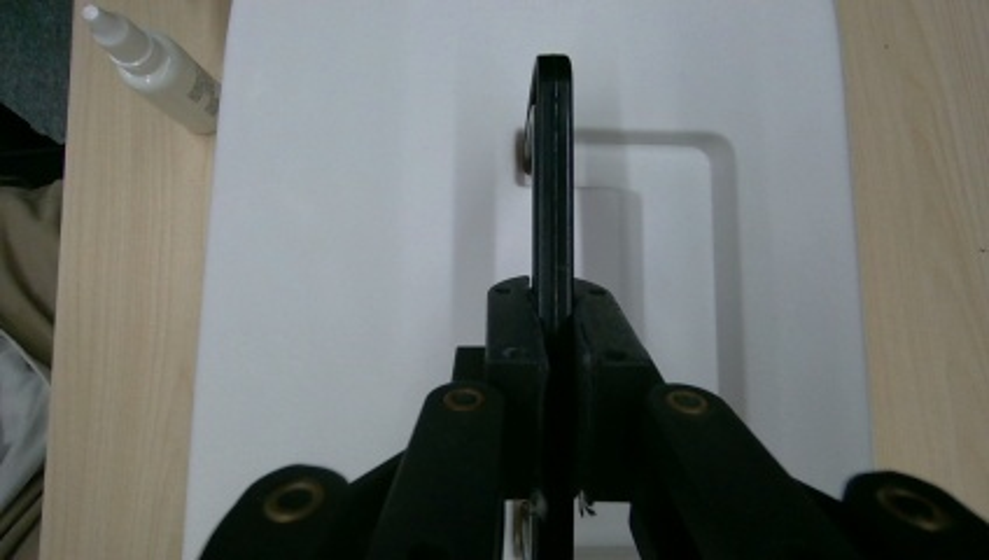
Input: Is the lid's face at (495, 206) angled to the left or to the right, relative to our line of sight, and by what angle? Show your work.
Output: Normal (right, down, forward): [0.01, -0.11, -0.99]
Result: To the right by 1°
